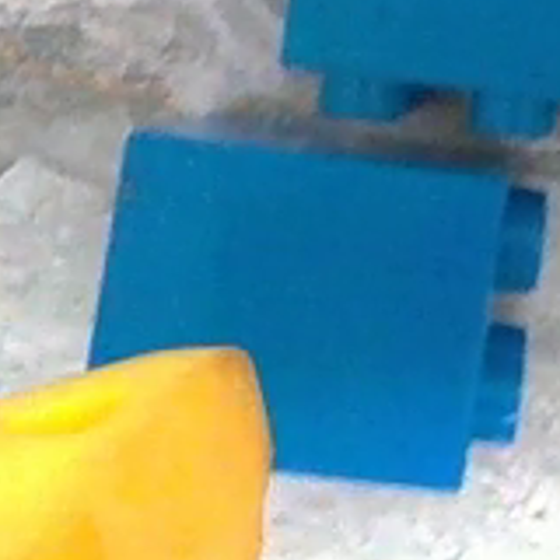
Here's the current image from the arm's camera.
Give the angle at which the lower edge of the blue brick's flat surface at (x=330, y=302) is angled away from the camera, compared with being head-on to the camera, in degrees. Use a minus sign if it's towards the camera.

11

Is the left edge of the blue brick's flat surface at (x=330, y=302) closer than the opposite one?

No

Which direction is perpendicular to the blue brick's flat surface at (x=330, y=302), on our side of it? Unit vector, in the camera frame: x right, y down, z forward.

[-0.19, 0.17, -0.97]

